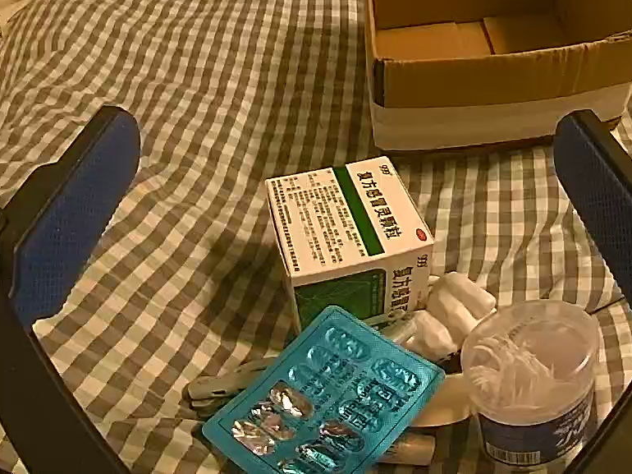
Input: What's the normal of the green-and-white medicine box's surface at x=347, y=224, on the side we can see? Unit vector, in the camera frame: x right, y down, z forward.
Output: [-0.03, -0.61, -0.79]
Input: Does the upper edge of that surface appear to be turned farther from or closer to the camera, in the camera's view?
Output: Farther
